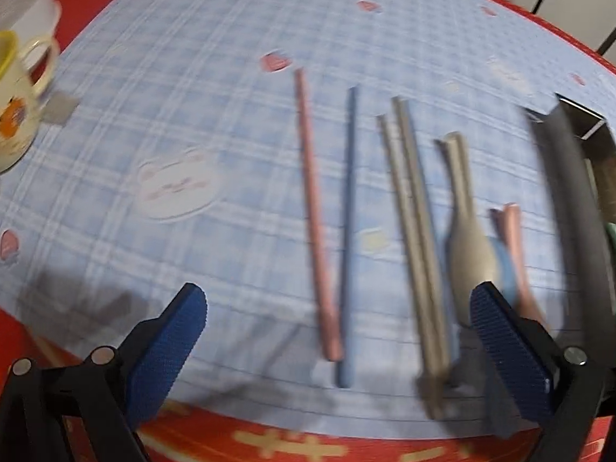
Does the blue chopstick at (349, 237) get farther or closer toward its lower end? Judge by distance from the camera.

Closer

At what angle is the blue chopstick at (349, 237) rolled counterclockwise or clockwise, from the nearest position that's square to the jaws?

3 degrees CW

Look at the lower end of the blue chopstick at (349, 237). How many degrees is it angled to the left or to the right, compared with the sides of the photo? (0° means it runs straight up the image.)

2 degrees left

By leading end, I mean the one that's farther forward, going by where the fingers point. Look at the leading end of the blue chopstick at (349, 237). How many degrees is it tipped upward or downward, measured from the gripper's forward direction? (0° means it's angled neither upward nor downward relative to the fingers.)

47 degrees up

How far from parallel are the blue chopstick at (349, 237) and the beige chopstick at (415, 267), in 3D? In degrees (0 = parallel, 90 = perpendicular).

9 degrees

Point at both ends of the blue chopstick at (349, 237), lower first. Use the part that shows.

(344, 387) and (352, 86)

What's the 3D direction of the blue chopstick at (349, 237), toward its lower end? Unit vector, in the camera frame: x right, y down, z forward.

x=-0.08, y=0.93, z=-0.37

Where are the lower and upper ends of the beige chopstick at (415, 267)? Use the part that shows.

(438, 419) and (382, 115)

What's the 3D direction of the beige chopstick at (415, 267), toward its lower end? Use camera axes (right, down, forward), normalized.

x=0.08, y=0.93, z=-0.35

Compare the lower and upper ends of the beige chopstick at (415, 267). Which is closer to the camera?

Lower

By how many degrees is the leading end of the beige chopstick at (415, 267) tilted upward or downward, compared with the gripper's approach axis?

48 degrees up

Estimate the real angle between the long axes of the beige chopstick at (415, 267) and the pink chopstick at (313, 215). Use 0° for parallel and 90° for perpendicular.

1 degree

